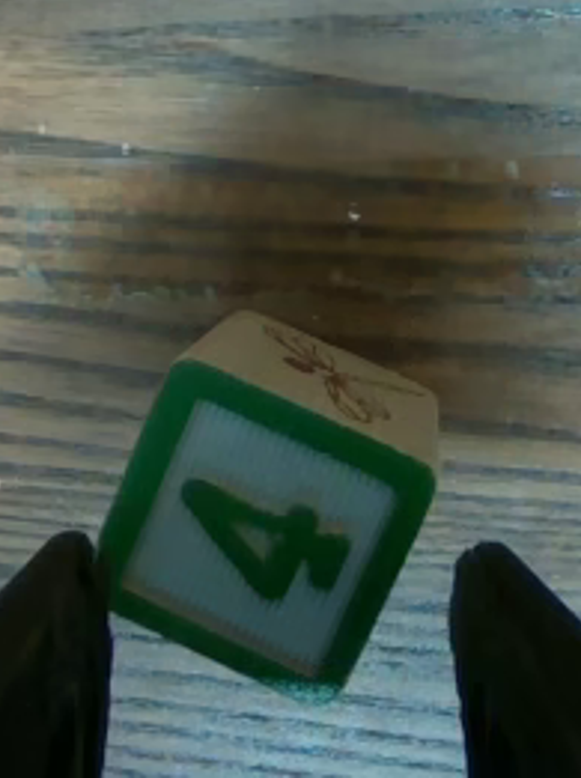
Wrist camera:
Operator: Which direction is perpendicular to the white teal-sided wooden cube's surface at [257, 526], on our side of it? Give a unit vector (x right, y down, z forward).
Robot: (0.02, 0.07, -1.00)
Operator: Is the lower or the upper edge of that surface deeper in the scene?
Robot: lower
